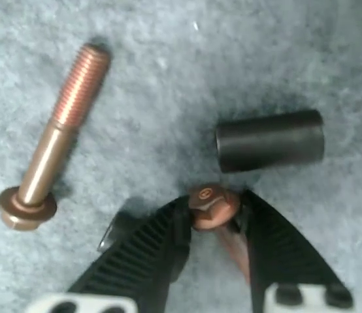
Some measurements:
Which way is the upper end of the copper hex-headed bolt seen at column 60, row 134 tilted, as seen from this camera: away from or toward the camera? Toward the camera
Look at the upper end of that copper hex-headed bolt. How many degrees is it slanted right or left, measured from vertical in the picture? Right by 24°
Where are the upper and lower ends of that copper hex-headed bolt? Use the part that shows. column 100, row 44 and column 18, row 230
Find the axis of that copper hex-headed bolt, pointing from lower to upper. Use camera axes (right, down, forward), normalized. (0.49, -0.79, -0.37)
